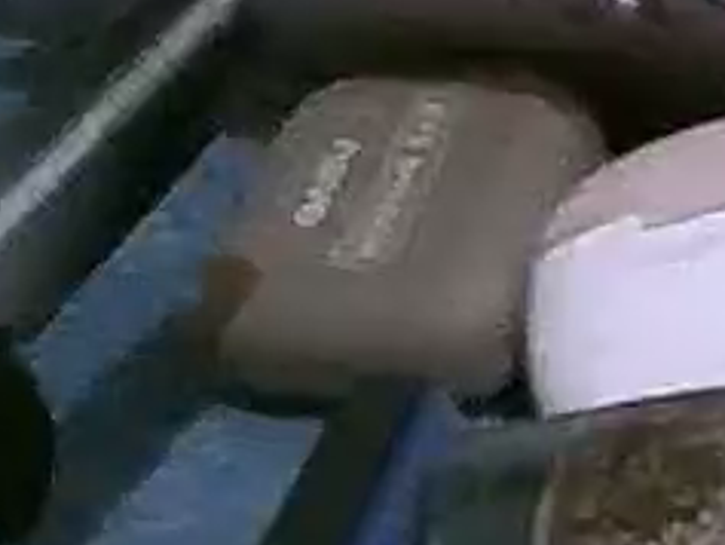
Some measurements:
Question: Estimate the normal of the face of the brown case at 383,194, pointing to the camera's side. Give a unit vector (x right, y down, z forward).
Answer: [-0.42, -0.61, -0.67]

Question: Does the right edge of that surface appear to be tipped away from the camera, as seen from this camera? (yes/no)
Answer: No.

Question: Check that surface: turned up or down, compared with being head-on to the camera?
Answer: Up.

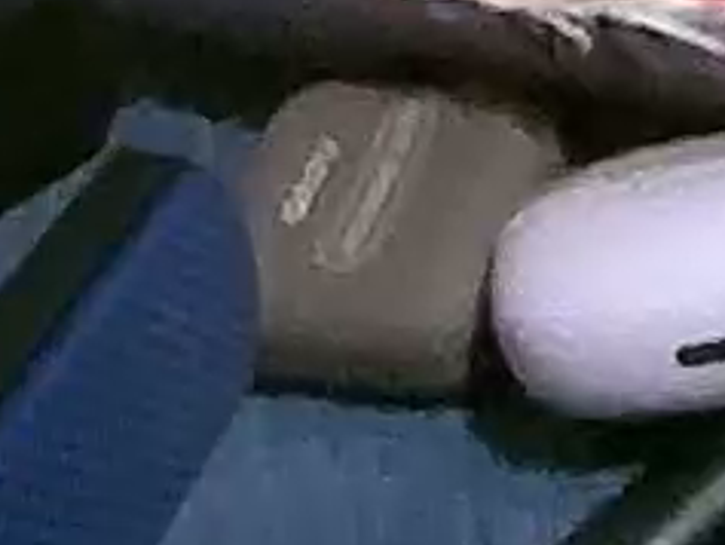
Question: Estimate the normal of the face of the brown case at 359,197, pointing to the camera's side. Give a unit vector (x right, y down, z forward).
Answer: [-0.39, -0.60, -0.70]

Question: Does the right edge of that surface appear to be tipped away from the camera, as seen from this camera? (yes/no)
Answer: No.

